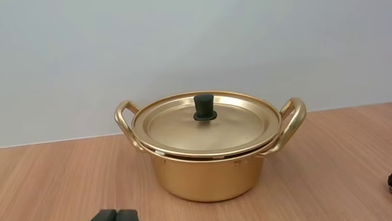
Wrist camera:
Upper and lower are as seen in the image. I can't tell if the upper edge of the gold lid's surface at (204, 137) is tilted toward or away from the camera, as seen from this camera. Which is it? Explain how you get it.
Normal (right, down, forward): x=-0.06, y=-0.91, z=-0.40
Result: Away
